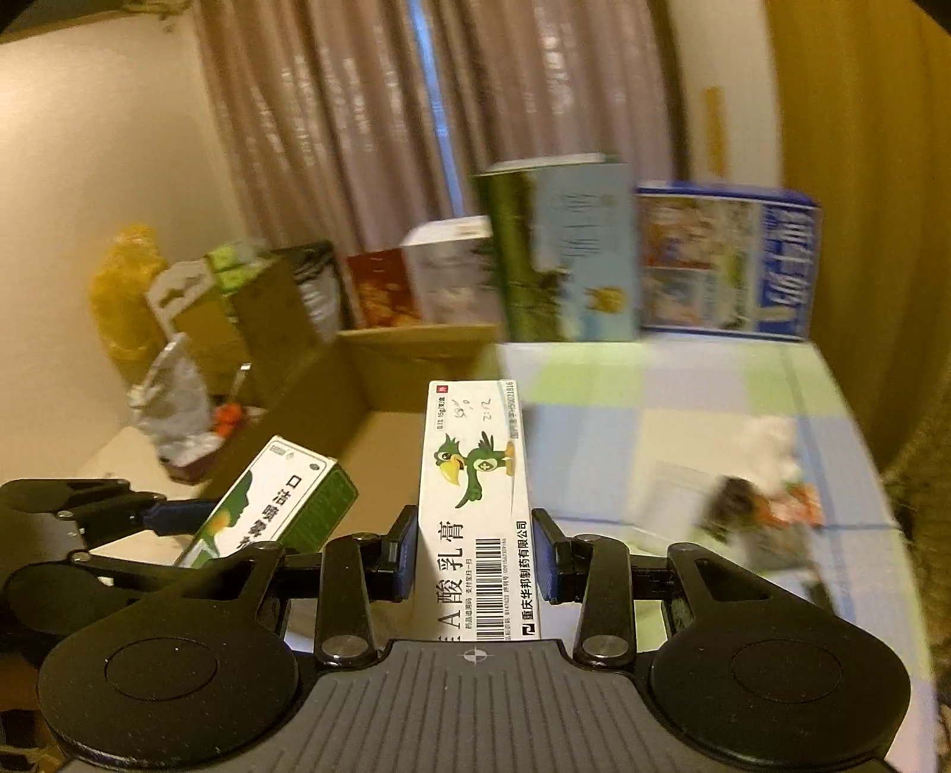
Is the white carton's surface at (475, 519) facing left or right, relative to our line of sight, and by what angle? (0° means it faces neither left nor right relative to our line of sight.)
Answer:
3 deg left
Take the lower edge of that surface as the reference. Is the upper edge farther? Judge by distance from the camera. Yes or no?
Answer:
Yes
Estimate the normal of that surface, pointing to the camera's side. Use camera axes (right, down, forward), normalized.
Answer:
[-0.04, -0.70, -0.71]
